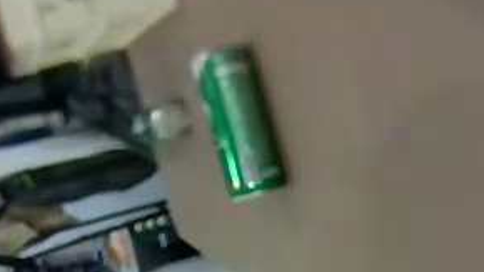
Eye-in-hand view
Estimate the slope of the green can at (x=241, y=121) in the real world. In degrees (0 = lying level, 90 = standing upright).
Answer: 1°.
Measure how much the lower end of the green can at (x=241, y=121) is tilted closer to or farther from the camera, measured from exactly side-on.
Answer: 1° closer to the camera.
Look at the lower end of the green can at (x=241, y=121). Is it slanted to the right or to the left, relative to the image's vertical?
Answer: To the right.
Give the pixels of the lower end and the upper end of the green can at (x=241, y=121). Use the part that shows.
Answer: (x=258, y=194) and (x=221, y=47)
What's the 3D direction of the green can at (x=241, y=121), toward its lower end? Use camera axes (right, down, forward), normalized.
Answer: [0.23, 0.97, 0.00]
